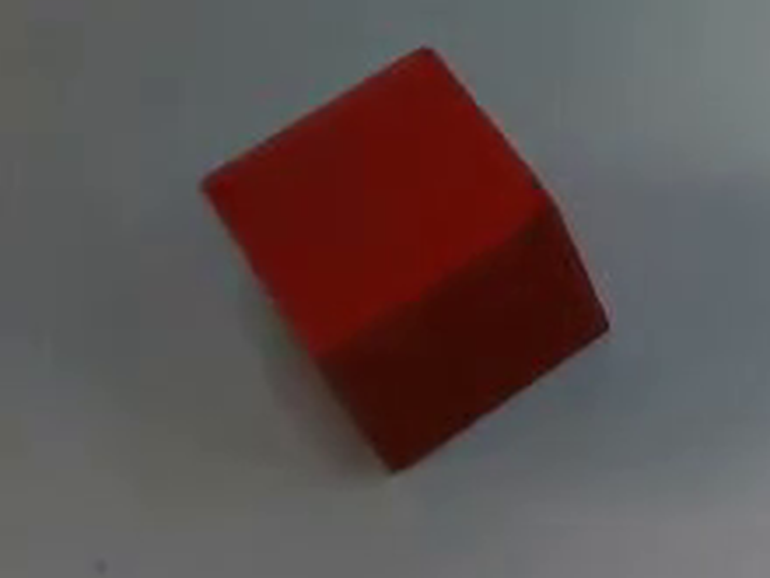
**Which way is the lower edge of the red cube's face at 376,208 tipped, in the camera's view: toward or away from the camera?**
Toward

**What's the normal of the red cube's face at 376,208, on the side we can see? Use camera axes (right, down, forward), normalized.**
(-0.22, -0.53, -0.82)

